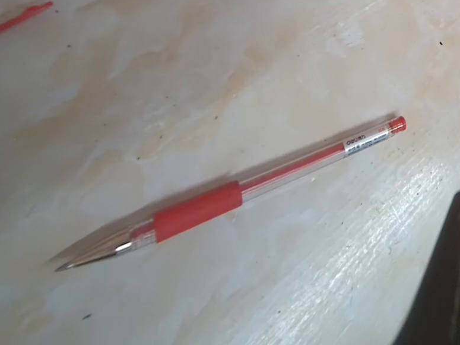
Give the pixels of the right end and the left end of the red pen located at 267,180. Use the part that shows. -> 405,121 and 56,269
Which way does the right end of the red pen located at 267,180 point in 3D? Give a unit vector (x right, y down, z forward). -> (0.95, -0.28, 0.17)
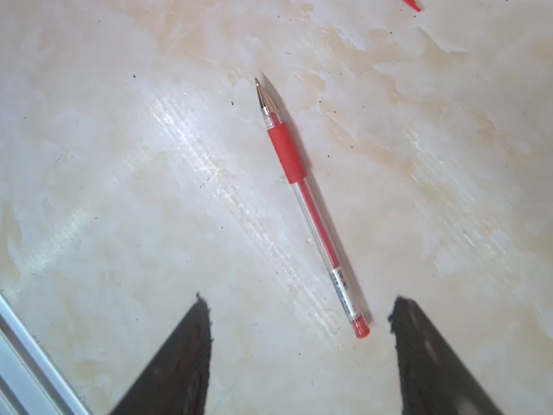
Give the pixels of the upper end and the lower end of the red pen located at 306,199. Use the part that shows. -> 256,78 and 363,337
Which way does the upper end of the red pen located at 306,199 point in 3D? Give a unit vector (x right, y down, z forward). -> (-0.41, -0.88, -0.25)
